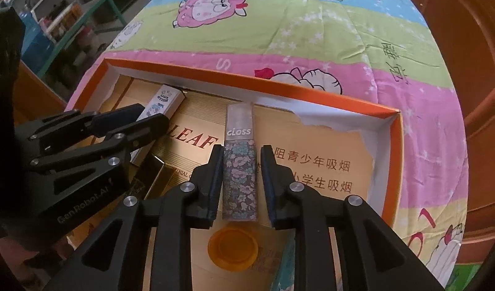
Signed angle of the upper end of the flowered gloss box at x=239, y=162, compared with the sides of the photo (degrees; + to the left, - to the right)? 0
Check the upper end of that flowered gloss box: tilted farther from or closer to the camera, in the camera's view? Farther from the camera.
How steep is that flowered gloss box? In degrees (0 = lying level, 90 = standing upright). 3°.
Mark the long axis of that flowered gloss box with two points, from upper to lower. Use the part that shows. x=239, y=103 and x=240, y=222
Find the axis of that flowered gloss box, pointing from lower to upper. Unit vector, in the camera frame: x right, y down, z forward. x=-0.03, y=-0.92, z=0.38
